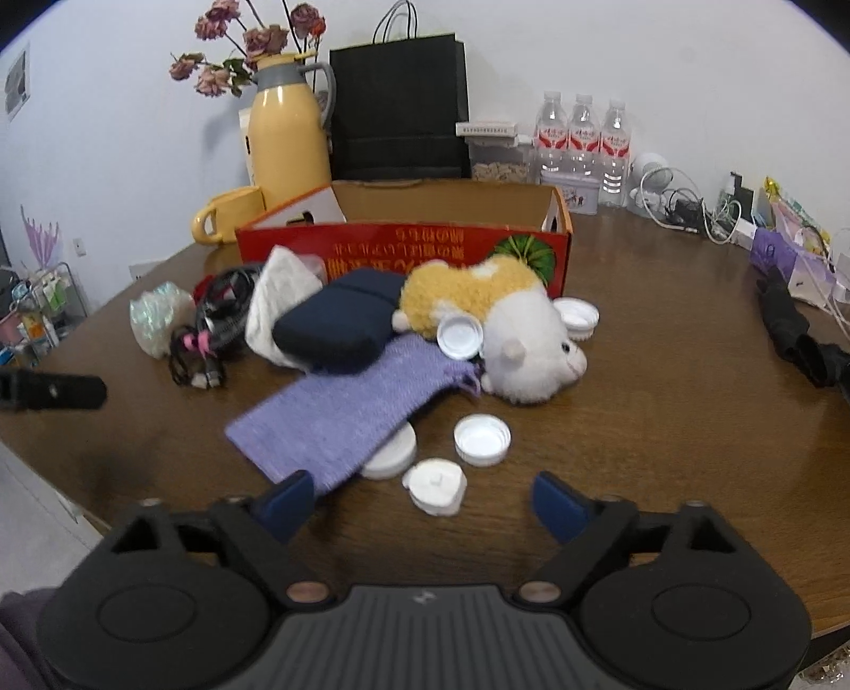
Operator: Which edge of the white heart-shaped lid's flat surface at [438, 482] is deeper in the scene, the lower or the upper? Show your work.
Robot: Normal (right, down, forward): x=-0.04, y=-0.82, z=-0.57
Result: The upper edge
